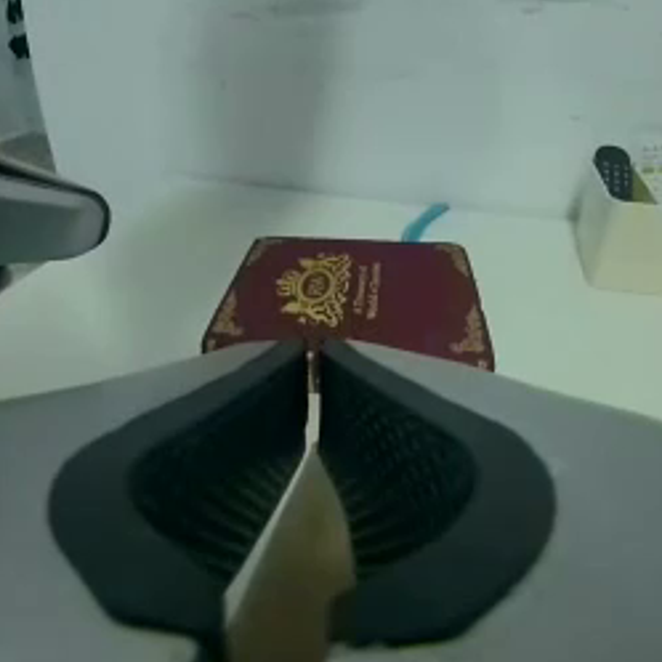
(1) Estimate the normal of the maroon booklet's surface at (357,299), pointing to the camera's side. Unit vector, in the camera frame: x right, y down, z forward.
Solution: x=-0.04, y=-0.69, z=-0.72
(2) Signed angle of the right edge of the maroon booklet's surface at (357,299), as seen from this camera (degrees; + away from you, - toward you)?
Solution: 0
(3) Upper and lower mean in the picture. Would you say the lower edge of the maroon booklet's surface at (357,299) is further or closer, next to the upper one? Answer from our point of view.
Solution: closer
